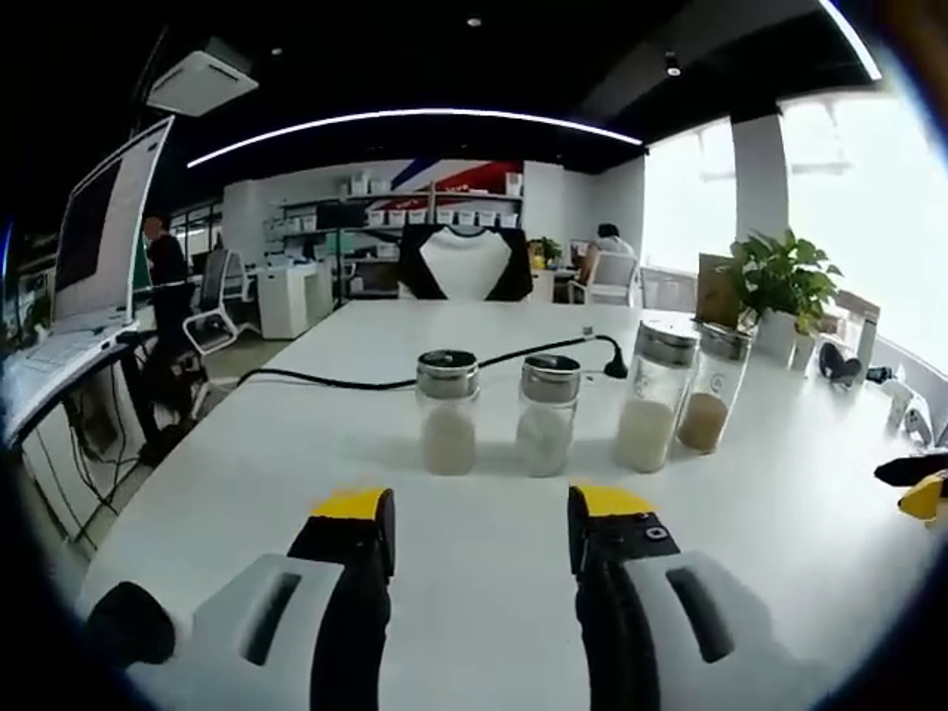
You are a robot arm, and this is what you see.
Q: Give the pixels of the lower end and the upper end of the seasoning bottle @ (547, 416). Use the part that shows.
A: (539, 476) and (553, 355)
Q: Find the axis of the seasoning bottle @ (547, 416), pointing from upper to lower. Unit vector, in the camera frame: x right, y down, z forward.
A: (-0.01, 0.96, 0.29)
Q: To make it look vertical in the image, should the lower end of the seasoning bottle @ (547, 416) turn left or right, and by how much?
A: turn it 7 deg right
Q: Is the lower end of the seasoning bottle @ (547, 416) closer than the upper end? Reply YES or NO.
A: NO
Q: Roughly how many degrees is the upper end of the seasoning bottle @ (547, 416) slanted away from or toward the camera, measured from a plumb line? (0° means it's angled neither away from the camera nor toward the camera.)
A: 2 deg away from the camera
